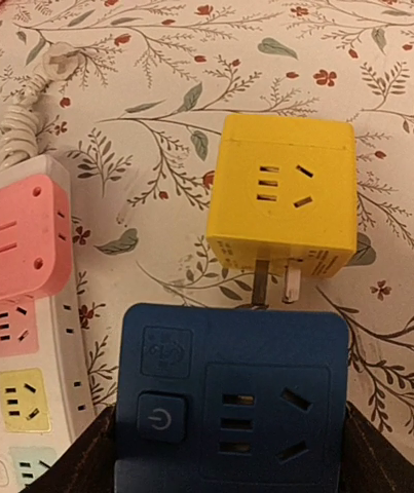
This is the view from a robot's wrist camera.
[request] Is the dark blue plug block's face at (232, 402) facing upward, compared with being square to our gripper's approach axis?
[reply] yes
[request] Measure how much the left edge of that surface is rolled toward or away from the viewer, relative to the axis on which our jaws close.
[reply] away by 4 degrees
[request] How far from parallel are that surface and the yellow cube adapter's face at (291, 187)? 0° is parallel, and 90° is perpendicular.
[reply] 3 degrees
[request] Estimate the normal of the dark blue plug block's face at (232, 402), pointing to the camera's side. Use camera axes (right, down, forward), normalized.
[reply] x=-0.13, y=-0.28, z=-0.95
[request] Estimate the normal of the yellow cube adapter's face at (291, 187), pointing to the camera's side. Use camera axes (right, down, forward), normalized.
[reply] x=-0.18, y=-0.27, z=-0.95
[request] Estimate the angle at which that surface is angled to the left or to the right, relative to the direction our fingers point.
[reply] left by 9 degrees
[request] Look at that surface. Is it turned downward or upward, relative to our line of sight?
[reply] up
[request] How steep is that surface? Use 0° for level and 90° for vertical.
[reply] 1 degree
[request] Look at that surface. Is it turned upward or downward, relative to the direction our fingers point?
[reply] up
